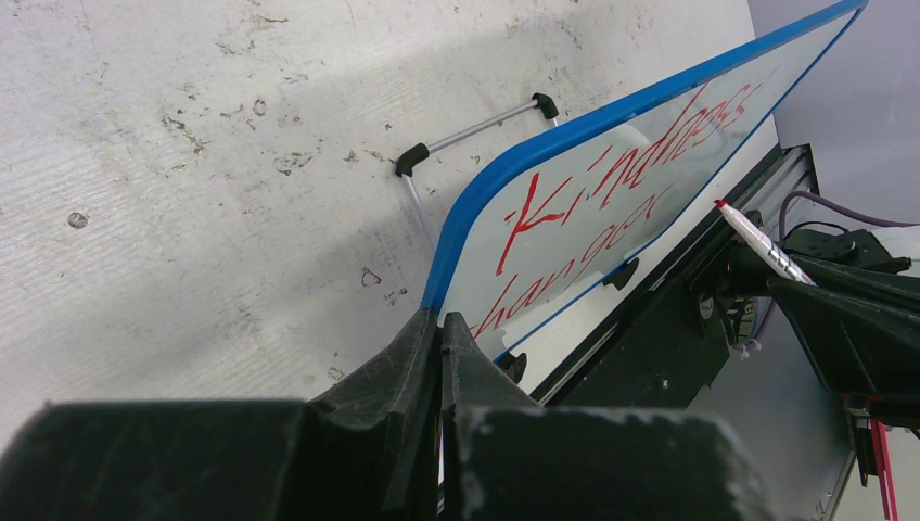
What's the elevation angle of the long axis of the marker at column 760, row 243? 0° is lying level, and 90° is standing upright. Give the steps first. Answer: Ends: left column 716, row 200; right column 809, row 289
Axis, right to left (right, down, forward): (-0.76, -0.64, -0.10)
Up: (0.60, -0.01, -0.80)
Result: 22°.
